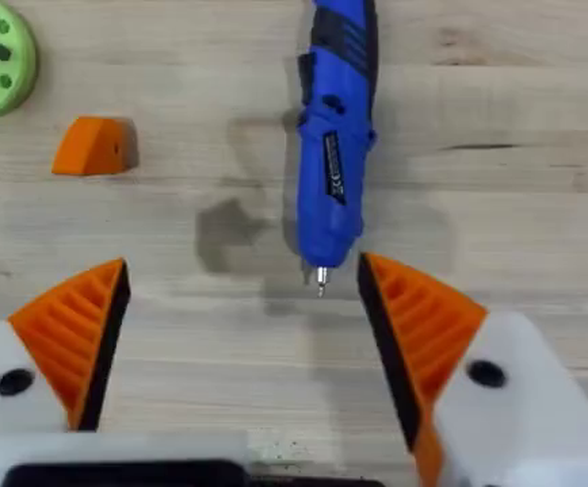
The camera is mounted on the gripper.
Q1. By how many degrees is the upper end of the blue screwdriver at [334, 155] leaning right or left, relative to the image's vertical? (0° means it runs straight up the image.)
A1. 5 degrees right

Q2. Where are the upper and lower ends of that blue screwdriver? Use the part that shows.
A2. [348, 0] and [321, 295]

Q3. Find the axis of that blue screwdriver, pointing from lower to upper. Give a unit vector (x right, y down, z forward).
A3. (0.08, -0.99, -0.12)

